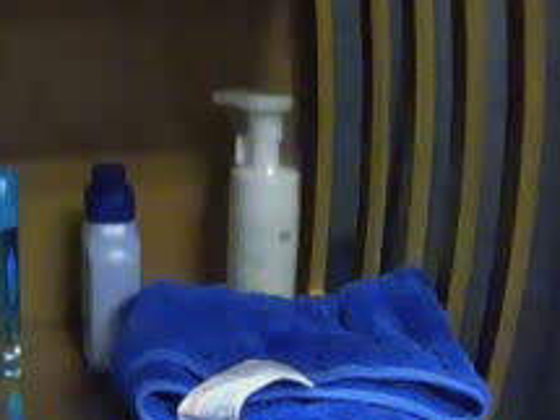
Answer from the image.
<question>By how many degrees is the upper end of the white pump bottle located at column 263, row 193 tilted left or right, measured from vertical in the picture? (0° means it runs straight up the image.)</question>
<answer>0°</answer>
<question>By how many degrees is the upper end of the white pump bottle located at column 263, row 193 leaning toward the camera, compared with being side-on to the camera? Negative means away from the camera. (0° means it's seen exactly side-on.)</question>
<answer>-1</answer>
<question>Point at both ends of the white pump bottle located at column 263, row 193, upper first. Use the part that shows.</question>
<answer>column 262, row 92 and column 261, row 295</answer>
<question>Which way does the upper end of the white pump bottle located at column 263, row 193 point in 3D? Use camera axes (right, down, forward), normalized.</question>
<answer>x=0.02, y=-1.00, z=0.00</answer>
